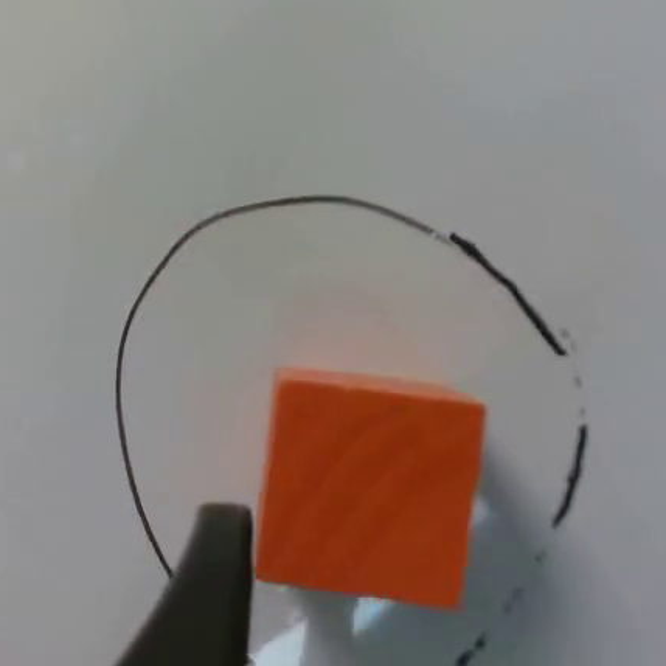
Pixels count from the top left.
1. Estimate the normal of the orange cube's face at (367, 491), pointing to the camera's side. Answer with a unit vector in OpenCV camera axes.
x=0.05, y=0.07, z=-1.00
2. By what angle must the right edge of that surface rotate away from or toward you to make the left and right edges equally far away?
turn it 5 deg toward me
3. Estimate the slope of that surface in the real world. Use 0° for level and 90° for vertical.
2 deg
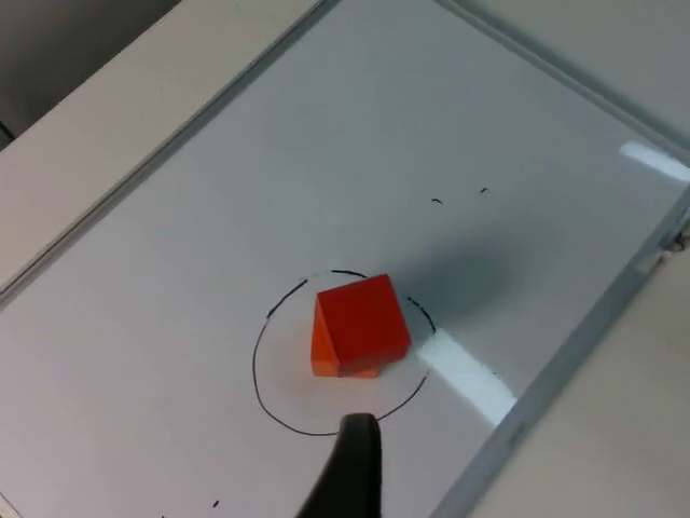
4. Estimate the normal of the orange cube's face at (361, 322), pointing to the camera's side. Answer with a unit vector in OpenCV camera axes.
x=-0.03, y=-0.36, z=-0.93
